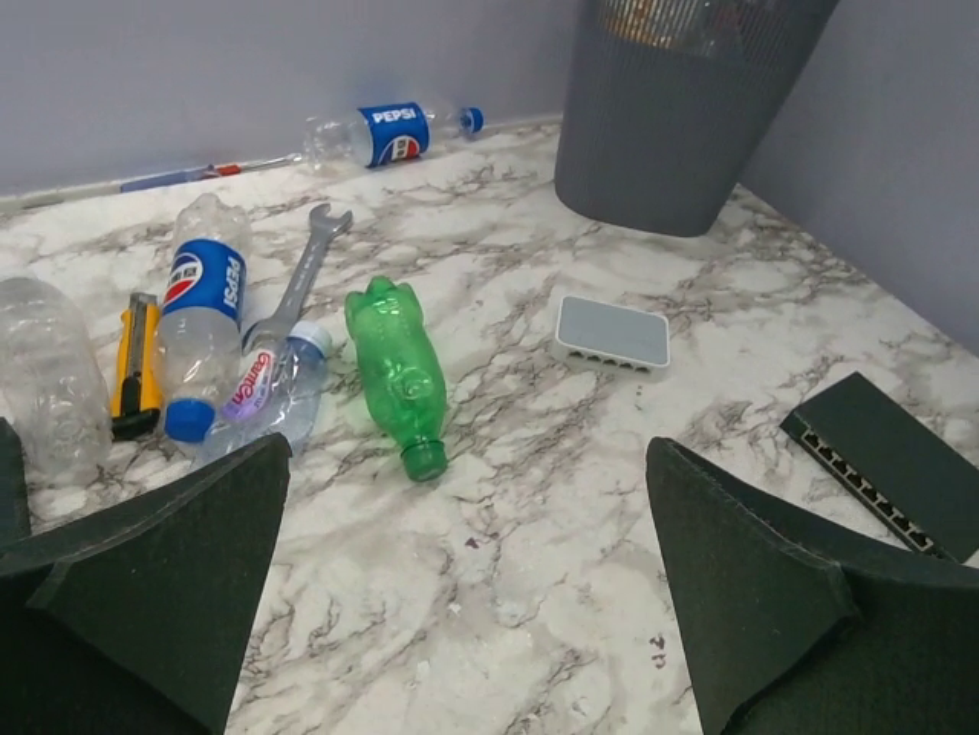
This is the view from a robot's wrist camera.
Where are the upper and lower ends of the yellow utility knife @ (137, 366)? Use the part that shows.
(142, 293) and (132, 440)
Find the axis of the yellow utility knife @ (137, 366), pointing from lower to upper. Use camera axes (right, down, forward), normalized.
(-0.31, -0.73, 0.61)
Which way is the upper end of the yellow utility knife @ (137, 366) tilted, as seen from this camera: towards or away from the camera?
away
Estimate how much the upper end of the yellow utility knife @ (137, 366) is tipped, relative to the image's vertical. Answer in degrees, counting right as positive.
4
